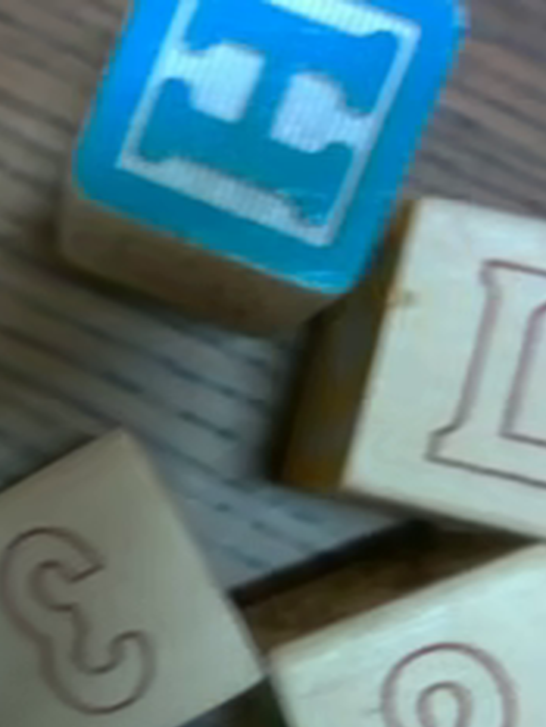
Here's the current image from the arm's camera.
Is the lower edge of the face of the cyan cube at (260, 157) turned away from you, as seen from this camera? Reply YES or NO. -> NO
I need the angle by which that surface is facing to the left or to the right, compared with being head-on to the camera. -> Right by 12 degrees
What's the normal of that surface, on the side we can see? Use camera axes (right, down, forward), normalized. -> (0.22, -0.12, -0.97)
